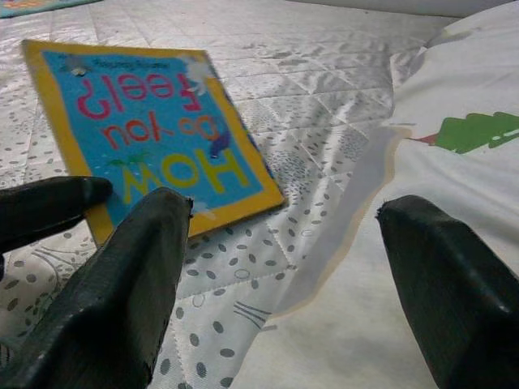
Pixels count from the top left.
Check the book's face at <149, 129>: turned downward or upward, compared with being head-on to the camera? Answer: up
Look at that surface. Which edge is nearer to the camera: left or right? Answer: left
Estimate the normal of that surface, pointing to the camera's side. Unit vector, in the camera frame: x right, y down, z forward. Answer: [0.50, -0.42, -0.76]
